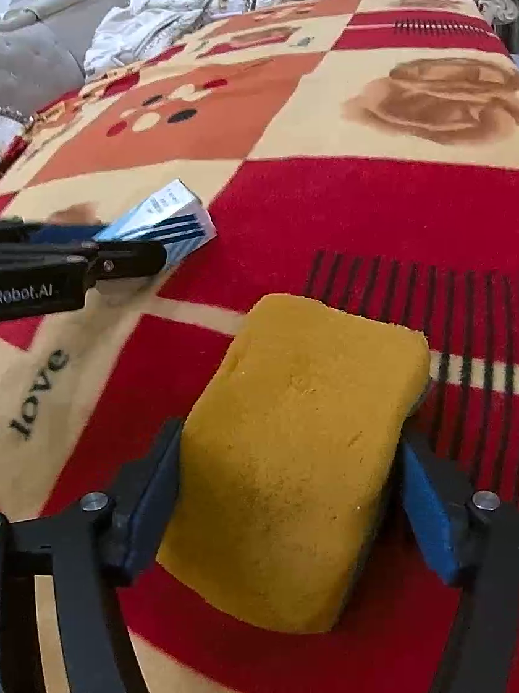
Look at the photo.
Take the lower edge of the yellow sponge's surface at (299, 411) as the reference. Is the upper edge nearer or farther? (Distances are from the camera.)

farther

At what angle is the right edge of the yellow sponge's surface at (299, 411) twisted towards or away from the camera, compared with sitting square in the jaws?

9 degrees towards

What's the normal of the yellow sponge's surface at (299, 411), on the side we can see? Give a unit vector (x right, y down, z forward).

(-0.20, -0.46, -0.86)

